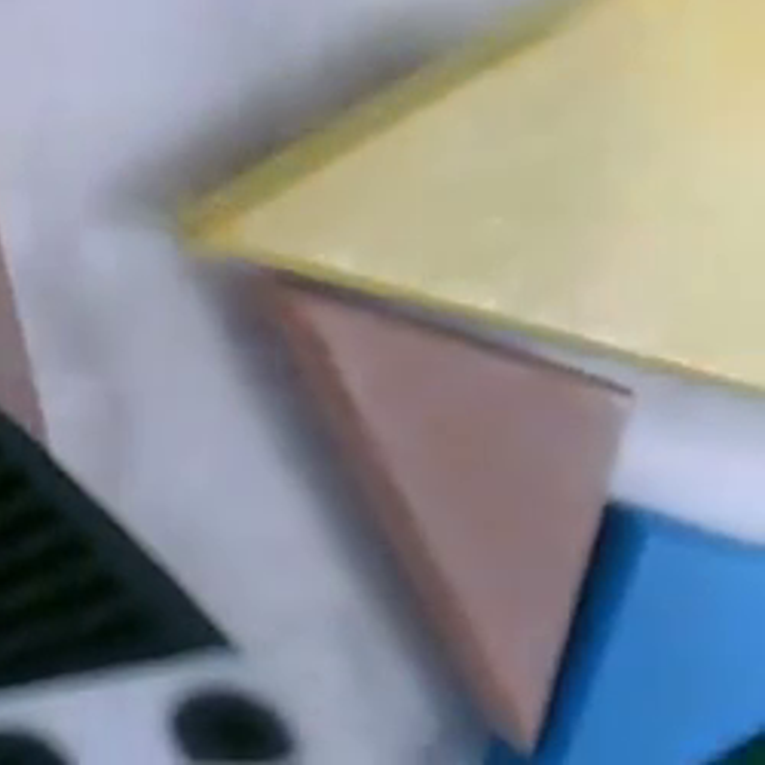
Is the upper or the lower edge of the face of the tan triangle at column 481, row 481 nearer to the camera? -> Upper.
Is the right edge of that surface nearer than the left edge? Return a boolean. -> False
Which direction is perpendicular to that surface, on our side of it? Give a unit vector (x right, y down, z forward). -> x=0.46, y=0.26, z=-0.85
